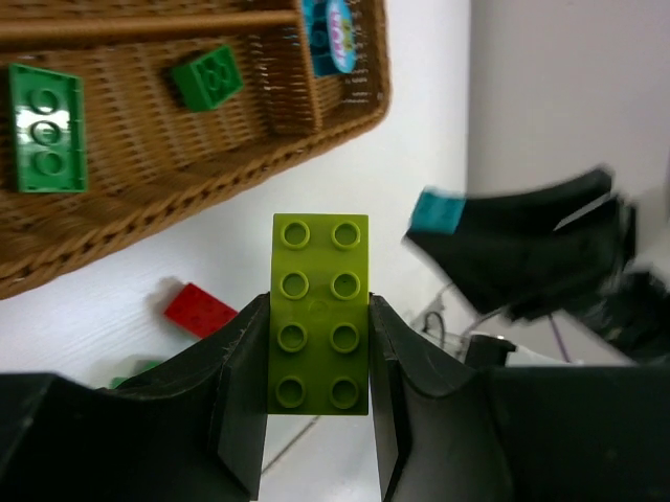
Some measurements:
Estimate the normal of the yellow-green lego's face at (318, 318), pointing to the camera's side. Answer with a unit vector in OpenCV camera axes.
x=0.03, y=-0.20, z=-0.98

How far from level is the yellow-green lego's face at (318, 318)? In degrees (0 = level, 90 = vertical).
57 degrees

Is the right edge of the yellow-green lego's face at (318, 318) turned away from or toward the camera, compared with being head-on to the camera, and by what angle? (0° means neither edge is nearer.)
0 degrees

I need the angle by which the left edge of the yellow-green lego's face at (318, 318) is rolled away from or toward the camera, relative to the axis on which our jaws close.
2 degrees toward

